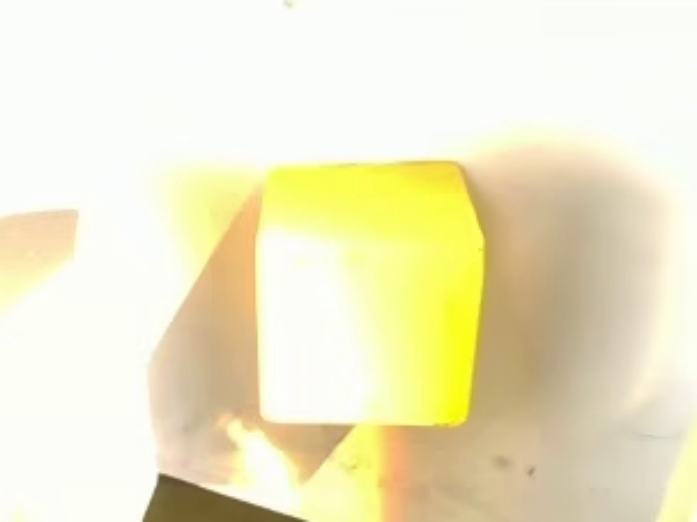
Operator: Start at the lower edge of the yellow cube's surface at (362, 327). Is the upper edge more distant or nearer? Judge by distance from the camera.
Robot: nearer
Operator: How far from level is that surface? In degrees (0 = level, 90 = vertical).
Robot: 4 deg
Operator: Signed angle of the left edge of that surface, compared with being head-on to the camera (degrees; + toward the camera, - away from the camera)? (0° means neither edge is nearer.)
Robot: 3
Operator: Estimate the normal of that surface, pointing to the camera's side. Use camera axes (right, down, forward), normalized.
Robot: x=0.04, y=0.41, z=-0.91
